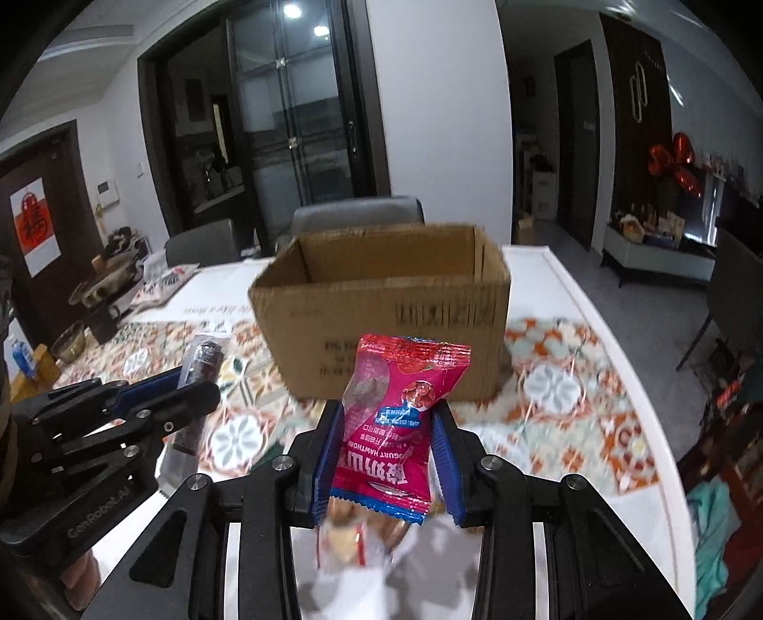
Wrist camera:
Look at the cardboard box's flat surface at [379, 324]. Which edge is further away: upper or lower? lower
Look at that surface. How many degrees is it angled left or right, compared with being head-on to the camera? left by 9°
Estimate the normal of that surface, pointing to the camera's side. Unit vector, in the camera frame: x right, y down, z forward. x=-0.12, y=0.57, z=-0.81
